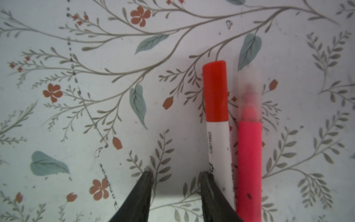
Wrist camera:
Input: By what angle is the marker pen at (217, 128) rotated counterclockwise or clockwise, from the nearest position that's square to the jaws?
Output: 7 deg counterclockwise.
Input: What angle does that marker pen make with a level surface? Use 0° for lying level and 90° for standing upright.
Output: 2 deg.
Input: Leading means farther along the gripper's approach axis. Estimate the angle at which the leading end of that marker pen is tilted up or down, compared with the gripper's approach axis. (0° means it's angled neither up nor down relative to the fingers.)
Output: 65 deg up.
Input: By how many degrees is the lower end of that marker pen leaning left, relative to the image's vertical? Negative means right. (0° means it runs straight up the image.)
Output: -5
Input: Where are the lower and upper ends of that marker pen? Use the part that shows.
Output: (225, 207) and (211, 62)
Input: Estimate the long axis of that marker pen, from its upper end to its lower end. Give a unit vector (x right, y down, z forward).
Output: [0.11, 0.99, 0.05]
